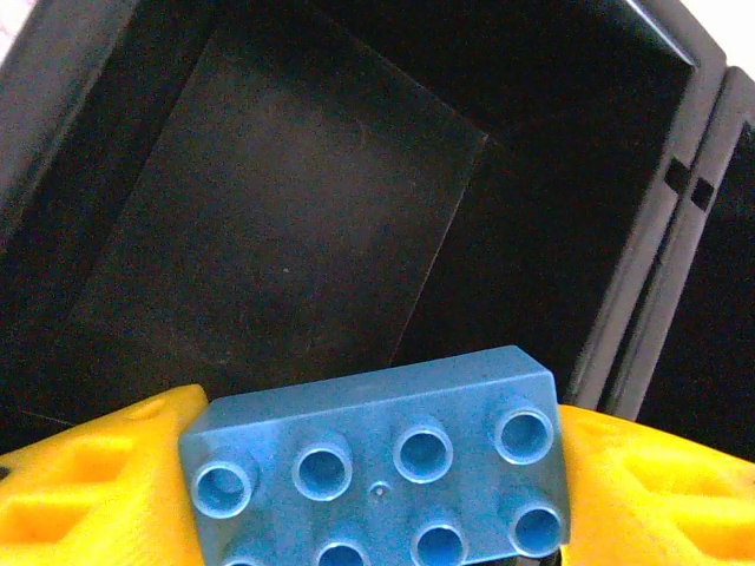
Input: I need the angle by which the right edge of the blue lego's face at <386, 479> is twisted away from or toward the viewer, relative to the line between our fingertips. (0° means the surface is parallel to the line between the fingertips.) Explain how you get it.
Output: Normal (right, down, forward): x=0.03, y=-0.03, z=-1.00
Line between the fingertips: x=1.00, y=0.01, z=-0.01
Result: 2 deg away.
